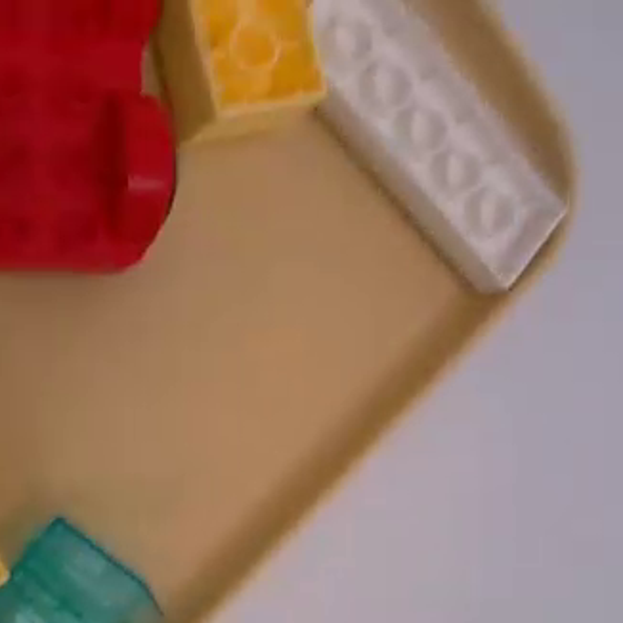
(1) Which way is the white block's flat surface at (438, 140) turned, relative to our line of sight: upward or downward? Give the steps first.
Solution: Normal (right, down, forward): [0.55, -0.14, -0.83]
Result: upward
